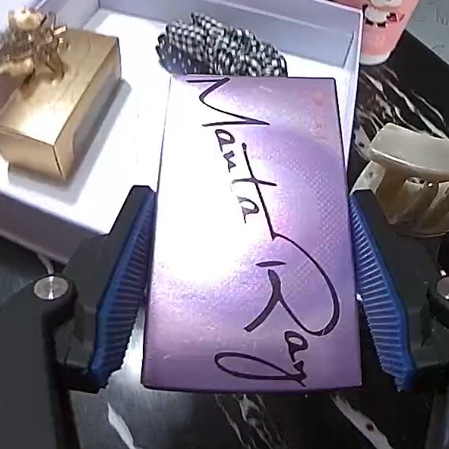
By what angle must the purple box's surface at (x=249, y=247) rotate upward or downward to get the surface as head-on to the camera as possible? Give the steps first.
Normal (right, down, forward): x=0.01, y=-0.31, z=-0.95
Result: turn it down by 16°
